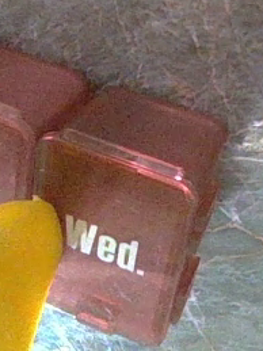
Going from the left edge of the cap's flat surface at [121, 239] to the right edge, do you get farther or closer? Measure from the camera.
Closer.

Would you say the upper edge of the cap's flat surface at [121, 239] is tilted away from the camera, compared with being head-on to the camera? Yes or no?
No.

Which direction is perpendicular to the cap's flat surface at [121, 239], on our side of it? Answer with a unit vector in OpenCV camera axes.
(-0.39, 0.54, -0.75)

